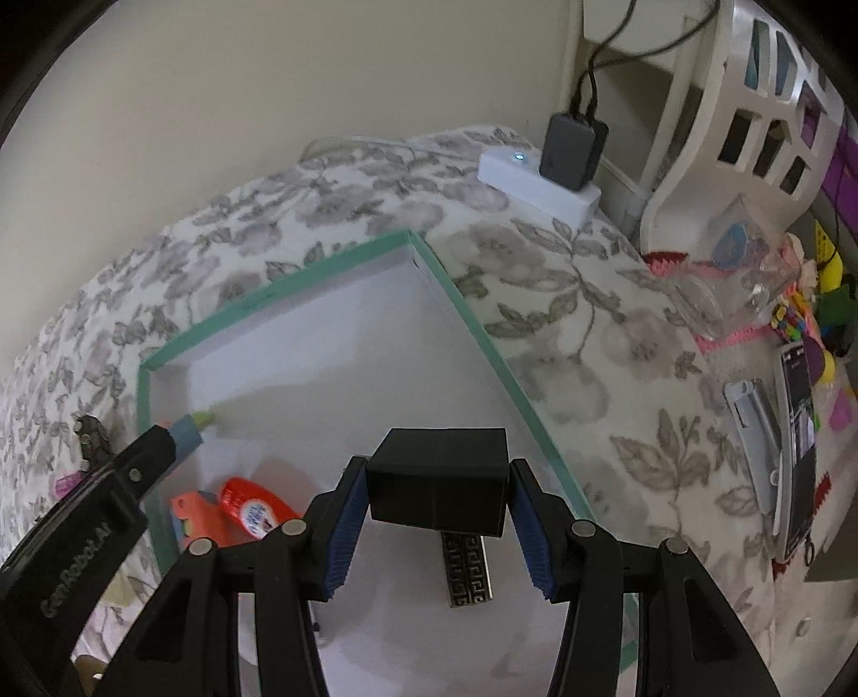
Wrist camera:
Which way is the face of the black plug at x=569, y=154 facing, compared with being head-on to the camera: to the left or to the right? left
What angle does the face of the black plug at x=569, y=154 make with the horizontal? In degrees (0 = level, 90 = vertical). 90°
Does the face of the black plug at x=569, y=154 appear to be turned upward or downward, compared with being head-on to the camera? down
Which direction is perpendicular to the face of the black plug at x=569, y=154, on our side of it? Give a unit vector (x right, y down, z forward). [-0.58, 0.71, -0.40]
